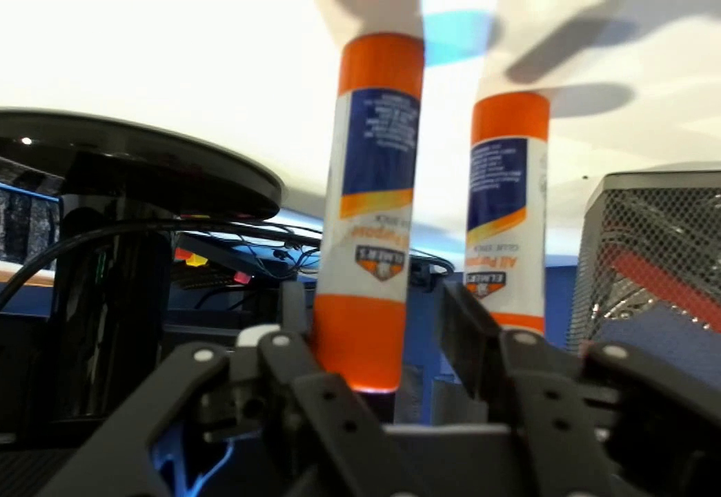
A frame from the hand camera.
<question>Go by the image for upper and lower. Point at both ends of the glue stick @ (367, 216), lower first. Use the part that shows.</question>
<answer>(352, 389) and (382, 33)</answer>
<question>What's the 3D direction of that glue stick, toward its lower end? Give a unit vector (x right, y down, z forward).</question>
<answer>(-0.08, 0.99, -0.15)</answer>
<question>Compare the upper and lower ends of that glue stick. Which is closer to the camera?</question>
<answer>lower</answer>
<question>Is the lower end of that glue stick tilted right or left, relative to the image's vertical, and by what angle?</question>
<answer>left by 5°</answer>
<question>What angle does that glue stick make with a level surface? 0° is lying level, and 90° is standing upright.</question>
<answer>89°</answer>
